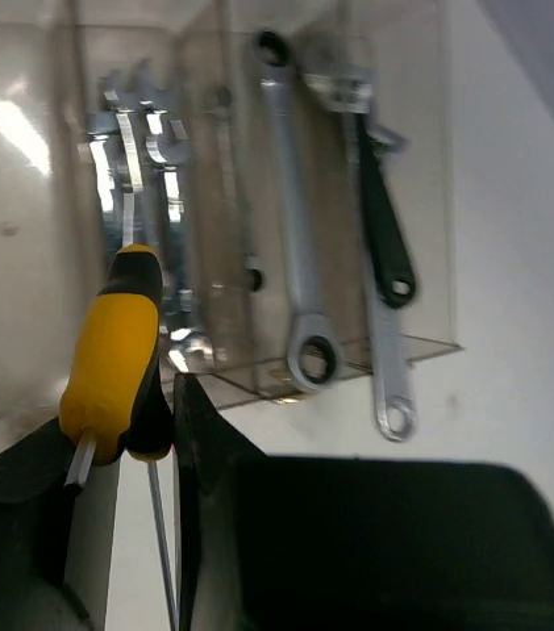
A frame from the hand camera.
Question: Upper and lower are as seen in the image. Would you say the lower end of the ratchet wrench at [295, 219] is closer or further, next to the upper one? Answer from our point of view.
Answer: Closer.

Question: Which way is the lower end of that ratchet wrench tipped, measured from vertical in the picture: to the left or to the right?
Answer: To the right.

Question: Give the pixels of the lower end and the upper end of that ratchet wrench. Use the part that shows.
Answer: [319, 390] and [268, 30]

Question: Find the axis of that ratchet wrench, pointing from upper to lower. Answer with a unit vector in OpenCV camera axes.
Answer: (0.12, 0.97, -0.20)

